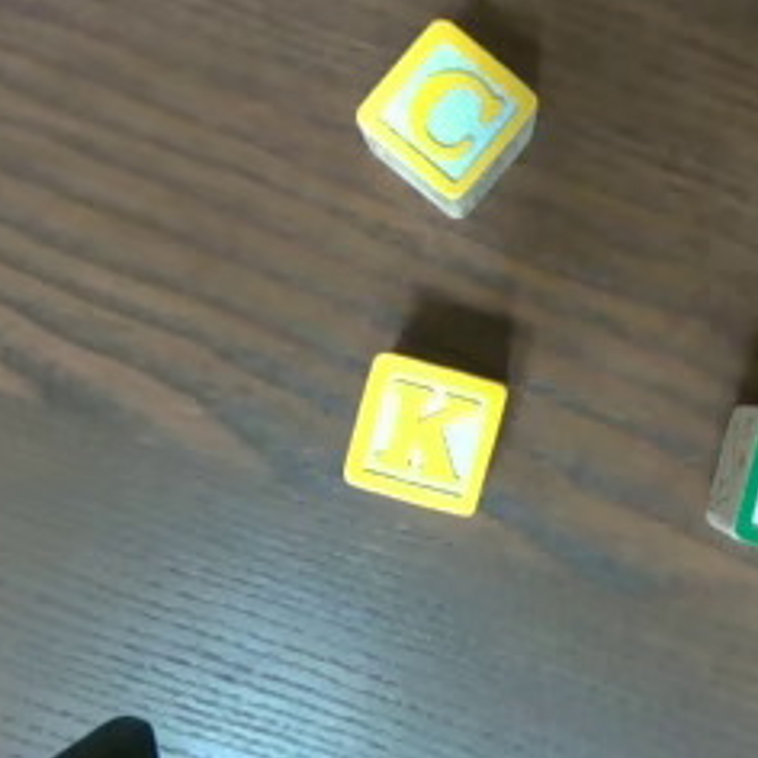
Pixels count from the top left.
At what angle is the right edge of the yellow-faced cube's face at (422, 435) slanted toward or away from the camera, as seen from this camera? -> 3 degrees toward
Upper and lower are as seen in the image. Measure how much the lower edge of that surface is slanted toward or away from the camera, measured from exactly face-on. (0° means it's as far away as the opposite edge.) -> 3 degrees away
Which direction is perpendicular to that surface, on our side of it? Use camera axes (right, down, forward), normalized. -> x=-0.09, y=0.00, z=-1.00
